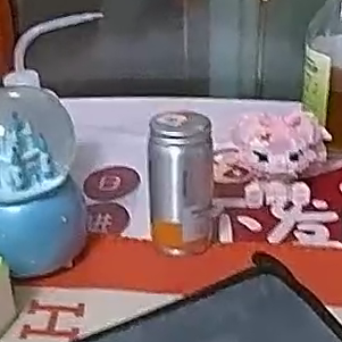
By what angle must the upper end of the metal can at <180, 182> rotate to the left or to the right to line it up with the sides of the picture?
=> Turn it right by 1 degree
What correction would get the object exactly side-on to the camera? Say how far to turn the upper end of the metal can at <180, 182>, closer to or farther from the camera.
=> Turn it farther from the camera by 24 degrees
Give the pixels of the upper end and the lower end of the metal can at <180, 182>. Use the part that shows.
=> <179, 111> and <182, 254>
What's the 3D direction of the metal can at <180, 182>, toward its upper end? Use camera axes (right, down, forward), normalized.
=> (-0.03, -0.93, -0.38)
